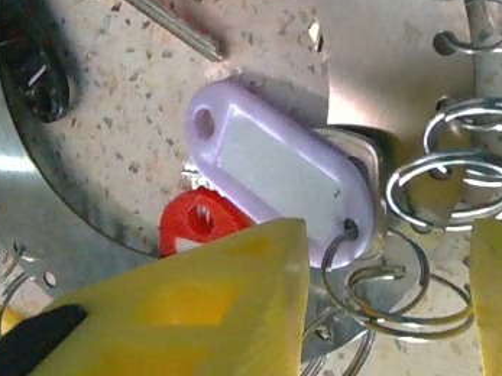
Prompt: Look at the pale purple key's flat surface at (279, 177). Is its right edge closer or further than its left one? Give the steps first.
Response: Normal (right, down, forward): (-0.58, 0.30, -0.76)
Result: closer

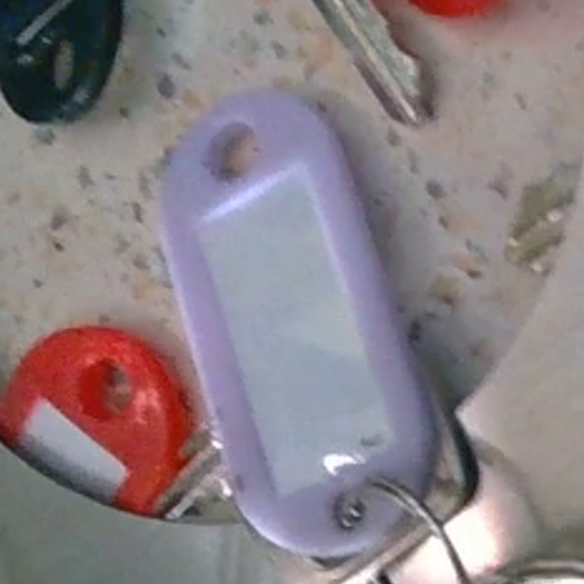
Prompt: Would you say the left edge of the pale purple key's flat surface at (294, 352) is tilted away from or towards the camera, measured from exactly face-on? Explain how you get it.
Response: Normal (right, down, forward): (-0.52, -0.11, -0.84)
Result: away from the camera

